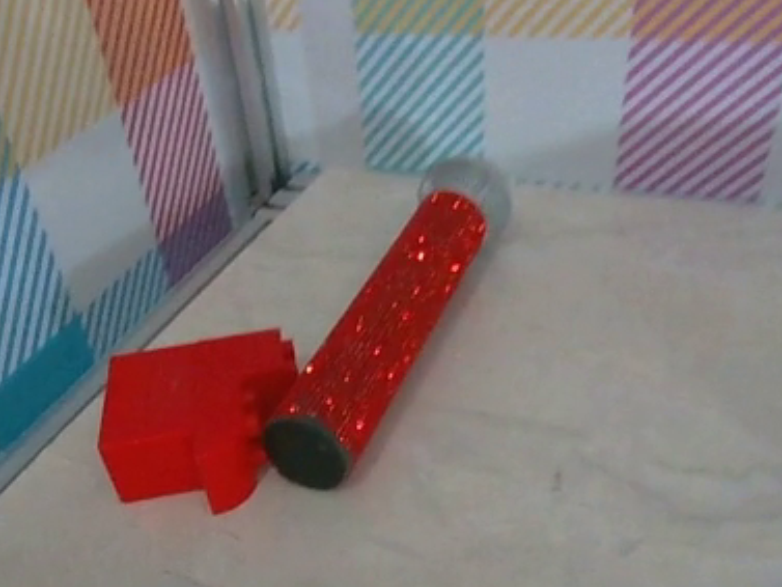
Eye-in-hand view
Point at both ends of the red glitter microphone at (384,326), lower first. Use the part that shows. (289,480) and (487,162)
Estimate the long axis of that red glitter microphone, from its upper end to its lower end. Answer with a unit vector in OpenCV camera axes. (-0.36, 0.54, -0.76)
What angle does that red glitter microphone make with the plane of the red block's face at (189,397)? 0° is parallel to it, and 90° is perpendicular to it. 1 deg
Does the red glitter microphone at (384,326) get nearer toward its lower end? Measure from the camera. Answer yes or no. yes
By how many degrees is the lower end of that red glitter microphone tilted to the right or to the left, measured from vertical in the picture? 32 deg left
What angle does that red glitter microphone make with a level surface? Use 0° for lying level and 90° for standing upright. 3 deg
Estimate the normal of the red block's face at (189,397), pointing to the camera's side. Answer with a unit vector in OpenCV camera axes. (-0.04, -0.83, -0.55)
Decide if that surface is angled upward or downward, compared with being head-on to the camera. up
